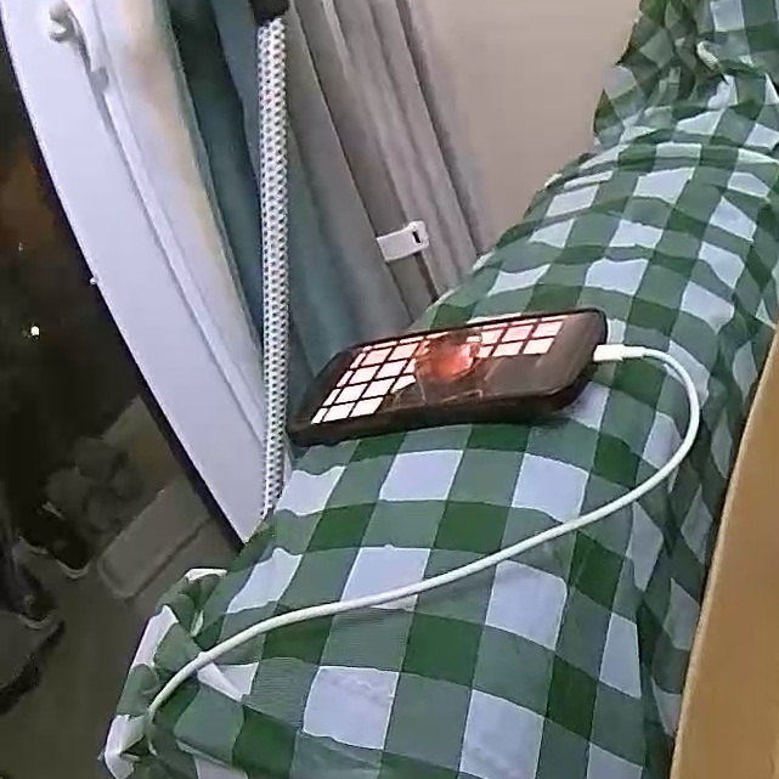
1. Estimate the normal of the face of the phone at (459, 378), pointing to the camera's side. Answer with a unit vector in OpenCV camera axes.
[-0.36, -0.82, -0.45]
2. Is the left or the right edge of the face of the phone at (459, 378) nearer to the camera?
right
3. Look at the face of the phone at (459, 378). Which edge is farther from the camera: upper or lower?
upper
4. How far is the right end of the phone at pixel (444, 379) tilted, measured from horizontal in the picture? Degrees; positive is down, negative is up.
-12
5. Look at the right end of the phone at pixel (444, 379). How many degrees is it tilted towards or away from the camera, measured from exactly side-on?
23° towards
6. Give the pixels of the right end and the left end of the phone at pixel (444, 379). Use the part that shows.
(608, 350) and (285, 417)
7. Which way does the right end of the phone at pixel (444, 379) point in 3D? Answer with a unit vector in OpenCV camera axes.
[0.89, -0.15, -0.43]
